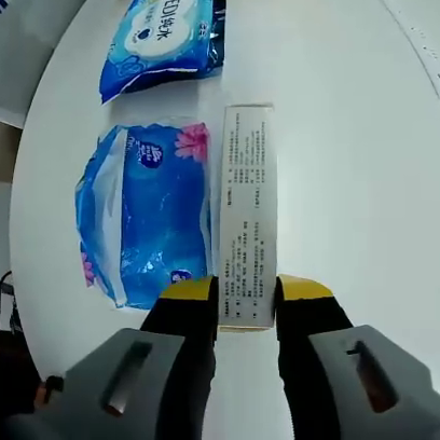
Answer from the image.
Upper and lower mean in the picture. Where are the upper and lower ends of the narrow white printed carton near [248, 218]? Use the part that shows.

[248, 103] and [248, 331]

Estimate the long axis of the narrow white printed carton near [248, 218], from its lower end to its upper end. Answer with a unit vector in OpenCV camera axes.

x=0.02, y=-1.00, z=0.04

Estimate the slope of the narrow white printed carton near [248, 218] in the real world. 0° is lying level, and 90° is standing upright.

1°

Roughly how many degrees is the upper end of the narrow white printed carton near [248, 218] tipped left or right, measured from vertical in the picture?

0°

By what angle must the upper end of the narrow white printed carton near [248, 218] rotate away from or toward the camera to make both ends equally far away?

turn it 4° toward the camera

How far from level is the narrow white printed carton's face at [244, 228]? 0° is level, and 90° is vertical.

3°

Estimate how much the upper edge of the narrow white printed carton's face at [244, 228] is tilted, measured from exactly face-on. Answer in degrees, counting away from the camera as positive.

1

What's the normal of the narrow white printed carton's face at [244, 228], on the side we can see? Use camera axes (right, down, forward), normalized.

x=-0.13, y=-0.05, z=-0.99

